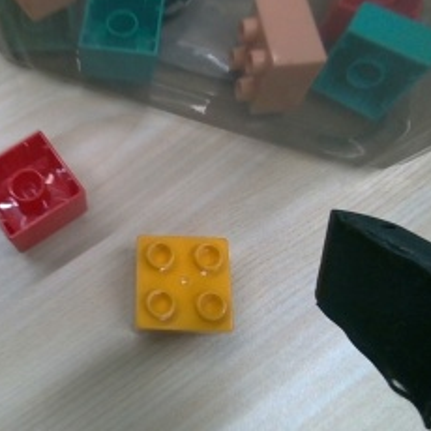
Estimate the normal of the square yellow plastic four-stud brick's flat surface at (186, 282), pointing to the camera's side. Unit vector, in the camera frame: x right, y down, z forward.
x=0.25, y=-0.32, z=-0.91
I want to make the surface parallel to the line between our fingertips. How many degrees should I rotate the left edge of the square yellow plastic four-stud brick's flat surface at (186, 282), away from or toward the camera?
turn it toward the camera by 1°
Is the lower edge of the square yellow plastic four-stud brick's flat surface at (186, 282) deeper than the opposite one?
no
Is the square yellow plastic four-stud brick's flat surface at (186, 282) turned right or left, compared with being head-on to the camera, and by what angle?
right by 11°
